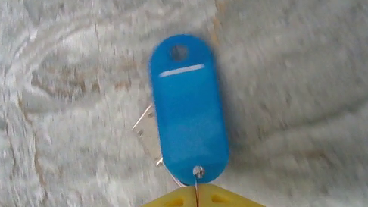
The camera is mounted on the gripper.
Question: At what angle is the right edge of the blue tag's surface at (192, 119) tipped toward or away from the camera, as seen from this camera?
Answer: 10 degrees toward the camera

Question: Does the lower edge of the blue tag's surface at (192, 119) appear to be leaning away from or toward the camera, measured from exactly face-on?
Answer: away from the camera

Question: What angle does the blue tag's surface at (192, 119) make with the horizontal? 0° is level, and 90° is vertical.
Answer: 18 degrees

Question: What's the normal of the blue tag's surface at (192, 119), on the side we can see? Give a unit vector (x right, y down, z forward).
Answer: (-0.20, 0.09, -0.98)

